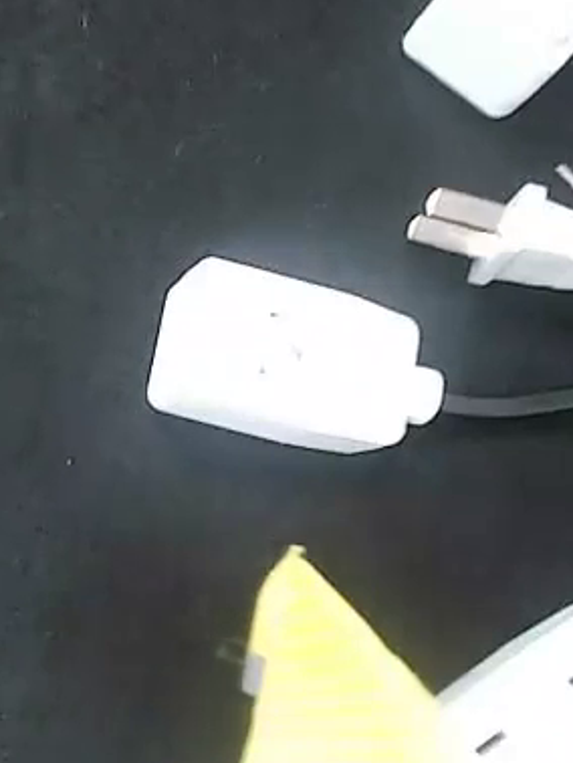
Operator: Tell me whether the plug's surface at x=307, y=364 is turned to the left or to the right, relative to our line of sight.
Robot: right
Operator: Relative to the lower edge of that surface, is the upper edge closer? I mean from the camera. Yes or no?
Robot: no
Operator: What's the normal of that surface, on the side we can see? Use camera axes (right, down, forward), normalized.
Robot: (0.47, -0.17, -0.87)
